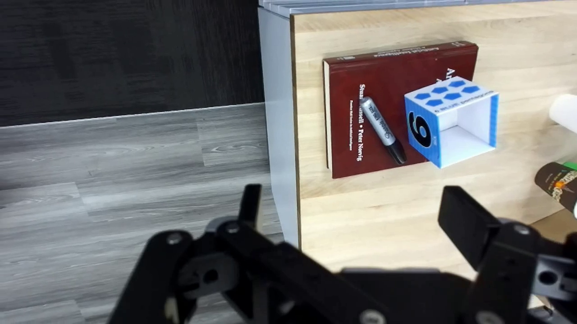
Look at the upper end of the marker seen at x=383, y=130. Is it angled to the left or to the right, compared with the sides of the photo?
left
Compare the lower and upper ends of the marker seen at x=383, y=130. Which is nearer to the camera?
upper
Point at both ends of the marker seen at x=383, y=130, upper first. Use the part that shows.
x=362, y=98 and x=404, y=163
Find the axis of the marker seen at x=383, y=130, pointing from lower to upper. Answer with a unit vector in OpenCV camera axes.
(-0.58, -0.63, -0.51)
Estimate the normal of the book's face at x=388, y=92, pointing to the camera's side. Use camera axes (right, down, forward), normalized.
(0.18, 0.47, -0.87)
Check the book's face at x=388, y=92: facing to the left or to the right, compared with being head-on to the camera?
right
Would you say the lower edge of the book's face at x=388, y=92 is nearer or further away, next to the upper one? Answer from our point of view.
further away
